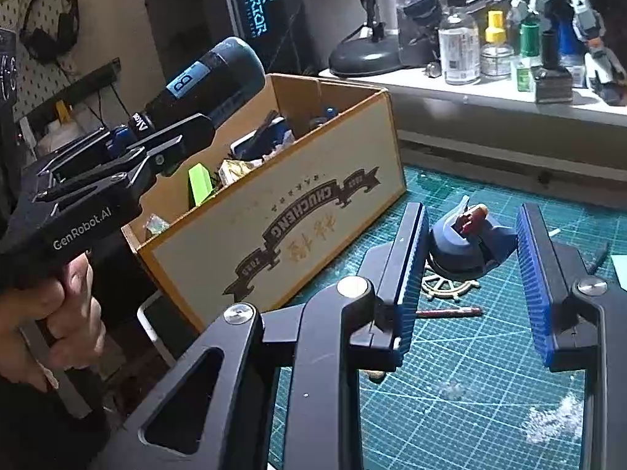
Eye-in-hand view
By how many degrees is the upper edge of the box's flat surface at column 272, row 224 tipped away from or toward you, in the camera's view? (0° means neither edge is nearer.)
23° toward me

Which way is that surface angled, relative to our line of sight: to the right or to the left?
to the right

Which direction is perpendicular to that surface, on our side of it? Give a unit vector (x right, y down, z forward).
x=0.64, y=0.32, z=-0.69

